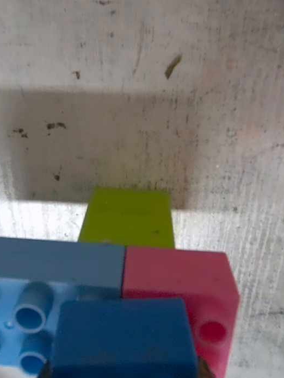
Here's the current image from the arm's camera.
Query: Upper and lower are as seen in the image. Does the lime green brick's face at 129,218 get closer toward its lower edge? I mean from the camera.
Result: yes
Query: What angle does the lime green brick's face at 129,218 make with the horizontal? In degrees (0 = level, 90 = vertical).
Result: 82 degrees
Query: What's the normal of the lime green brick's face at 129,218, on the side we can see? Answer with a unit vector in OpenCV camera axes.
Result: (0.05, -0.84, -0.54)
